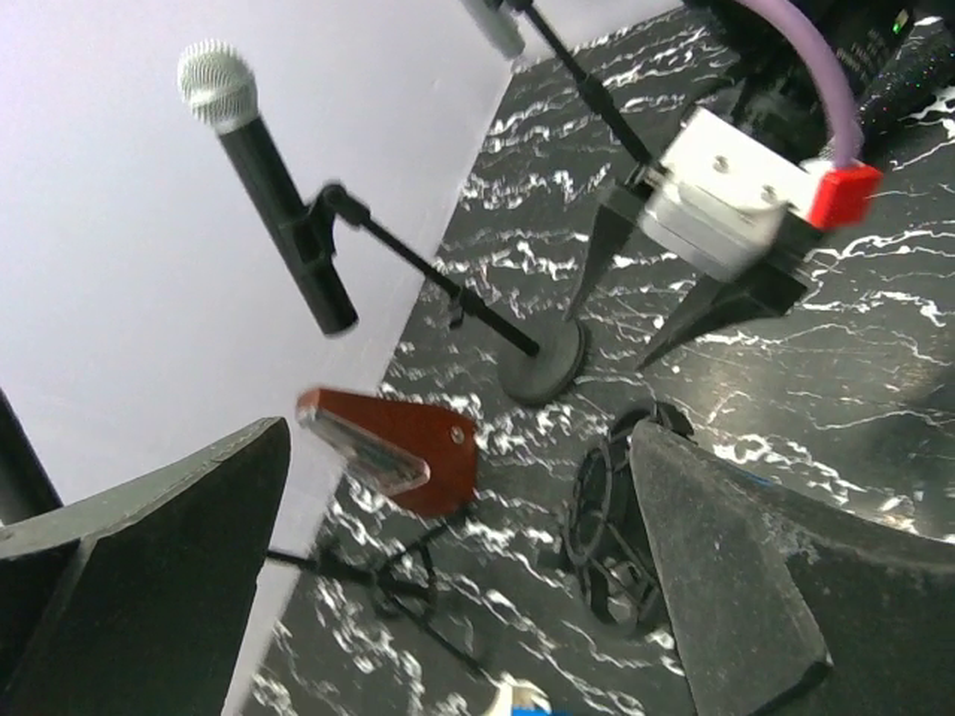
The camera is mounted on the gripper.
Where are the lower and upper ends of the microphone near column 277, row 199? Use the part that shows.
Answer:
column 347, row 329 and column 194, row 45
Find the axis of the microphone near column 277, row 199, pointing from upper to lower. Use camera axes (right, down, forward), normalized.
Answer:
[0.29, 0.75, 0.59]
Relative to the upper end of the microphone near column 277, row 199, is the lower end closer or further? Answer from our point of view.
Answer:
Further
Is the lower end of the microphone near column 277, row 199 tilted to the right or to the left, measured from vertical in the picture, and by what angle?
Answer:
28° to the right
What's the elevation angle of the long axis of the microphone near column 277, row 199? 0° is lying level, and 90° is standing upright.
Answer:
62°
